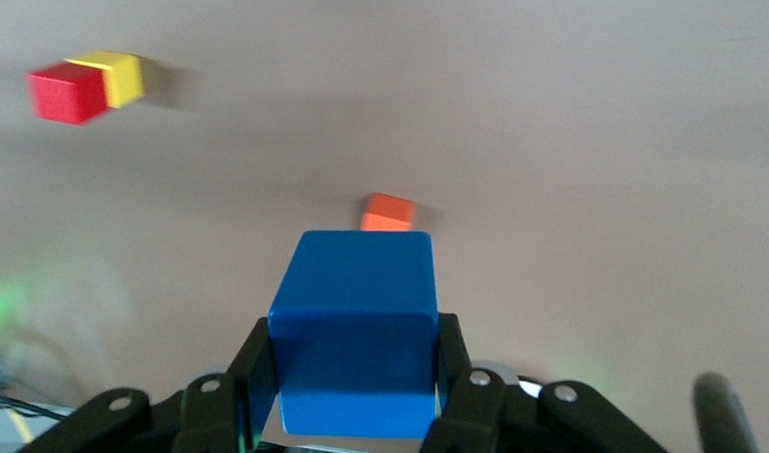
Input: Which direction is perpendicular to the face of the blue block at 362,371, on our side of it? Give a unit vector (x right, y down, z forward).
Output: x=-0.07, y=0.39, z=-0.92
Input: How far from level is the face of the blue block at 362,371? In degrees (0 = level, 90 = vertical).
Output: 12 degrees.
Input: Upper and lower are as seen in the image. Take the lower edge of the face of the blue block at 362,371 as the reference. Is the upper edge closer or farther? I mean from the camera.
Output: Closer.
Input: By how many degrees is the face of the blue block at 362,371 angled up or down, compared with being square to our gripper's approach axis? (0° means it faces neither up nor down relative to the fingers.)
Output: Down by 9 degrees.
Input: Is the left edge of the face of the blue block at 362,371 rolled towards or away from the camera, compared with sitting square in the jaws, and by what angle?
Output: Away from the camera by 4 degrees.
